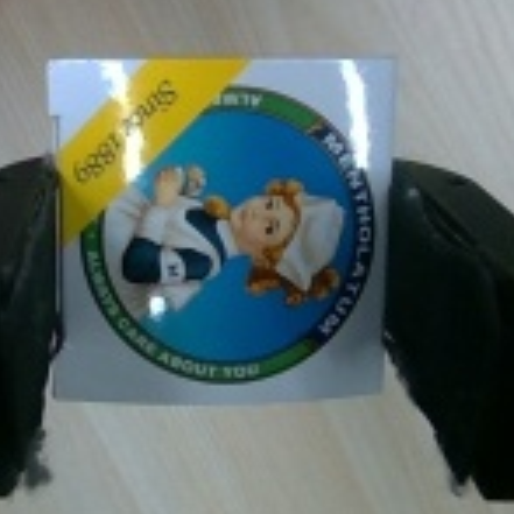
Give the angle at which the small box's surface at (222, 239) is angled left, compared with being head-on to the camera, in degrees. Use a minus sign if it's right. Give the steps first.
Normal (right, down, forward): (0.11, 0.19, -0.98)
Result: -4
